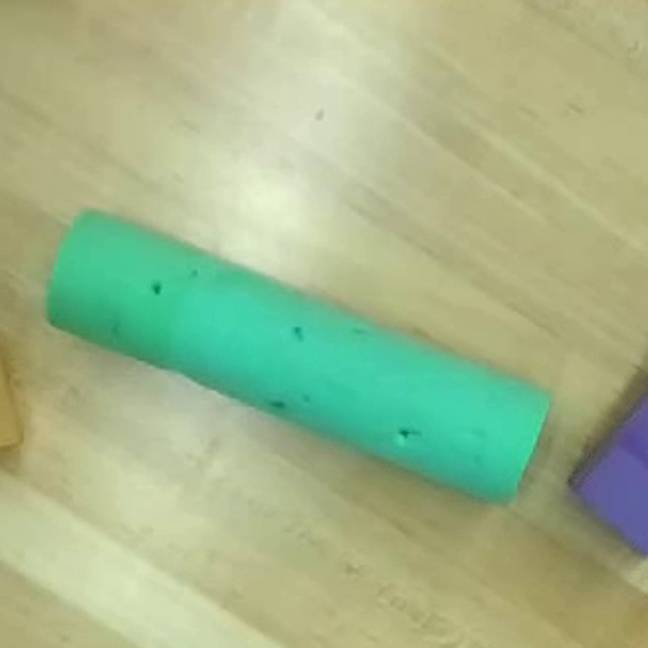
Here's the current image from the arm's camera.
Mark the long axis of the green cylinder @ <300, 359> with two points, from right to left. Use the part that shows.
<531, 456> and <57, 256>
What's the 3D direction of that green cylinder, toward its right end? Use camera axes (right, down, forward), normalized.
(0.91, 0.37, -0.17)
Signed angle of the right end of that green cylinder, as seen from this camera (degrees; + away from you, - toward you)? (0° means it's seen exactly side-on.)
-10
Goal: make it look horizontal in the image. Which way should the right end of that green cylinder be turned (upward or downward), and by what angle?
turn it 23 degrees upward
